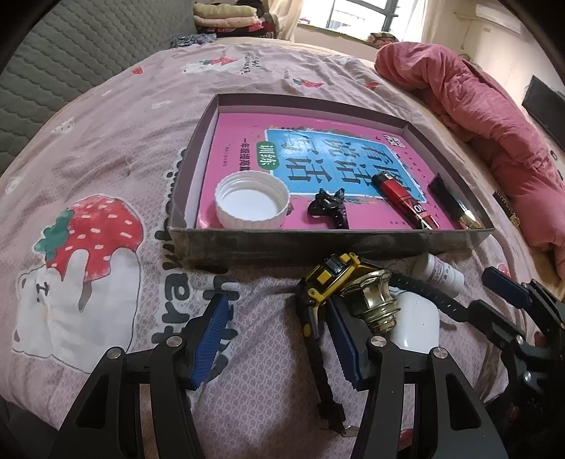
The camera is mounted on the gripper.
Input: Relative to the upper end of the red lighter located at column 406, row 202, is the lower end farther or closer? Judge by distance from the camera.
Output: Closer
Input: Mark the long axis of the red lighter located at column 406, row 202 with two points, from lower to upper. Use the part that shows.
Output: column 434, row 234 and column 375, row 173
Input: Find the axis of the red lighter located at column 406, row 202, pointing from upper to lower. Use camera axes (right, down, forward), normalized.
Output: x=0.51, y=0.72, z=-0.48
